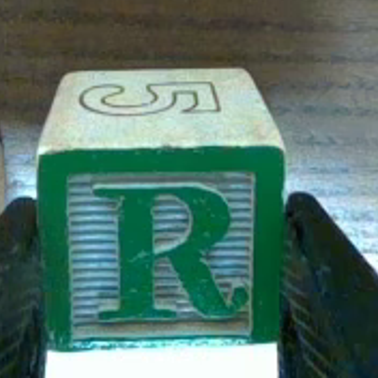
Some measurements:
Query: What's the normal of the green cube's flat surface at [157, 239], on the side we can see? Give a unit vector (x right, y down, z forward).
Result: [0.06, 0.36, -0.93]
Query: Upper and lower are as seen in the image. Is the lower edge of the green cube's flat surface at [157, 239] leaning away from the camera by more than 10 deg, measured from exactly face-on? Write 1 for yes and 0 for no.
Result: 1
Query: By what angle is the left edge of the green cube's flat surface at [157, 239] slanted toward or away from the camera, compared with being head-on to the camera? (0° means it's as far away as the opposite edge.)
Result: 1 deg toward
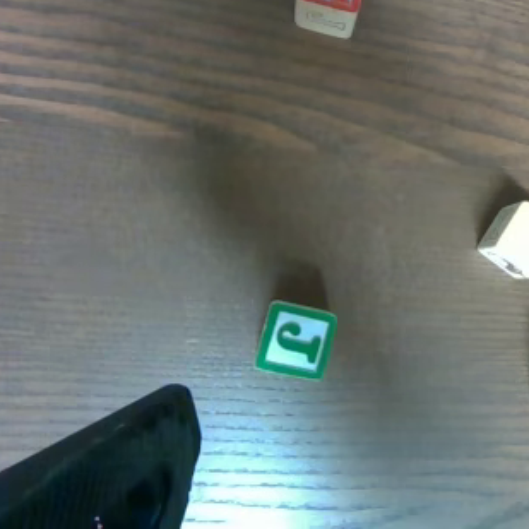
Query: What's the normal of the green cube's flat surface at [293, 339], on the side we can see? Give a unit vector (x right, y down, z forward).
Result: [-0.01, -0.06, -1.00]
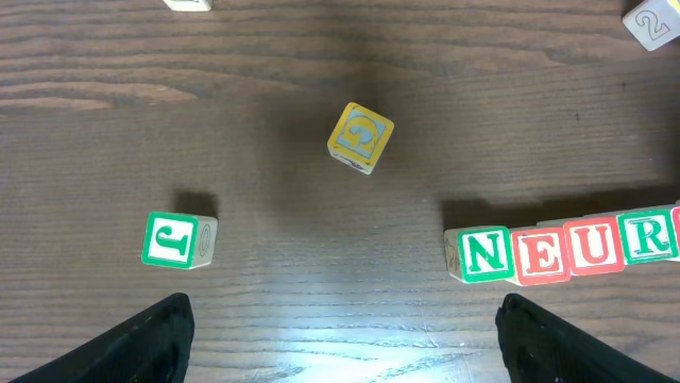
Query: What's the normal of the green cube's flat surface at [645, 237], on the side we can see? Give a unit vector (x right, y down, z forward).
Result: [-0.04, -0.08, -1.00]
